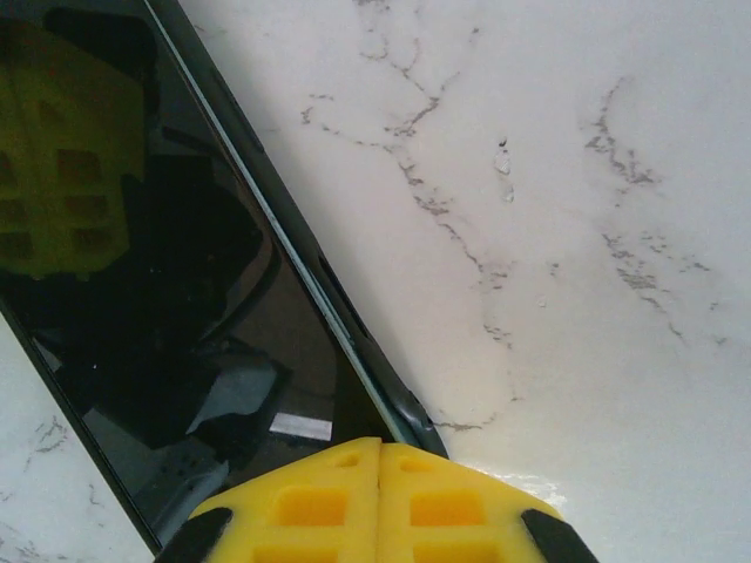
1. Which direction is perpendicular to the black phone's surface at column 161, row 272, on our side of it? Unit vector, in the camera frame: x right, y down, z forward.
[-0.18, 0.21, -0.96]
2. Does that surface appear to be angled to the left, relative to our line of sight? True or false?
true
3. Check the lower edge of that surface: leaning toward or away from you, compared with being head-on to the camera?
away from me
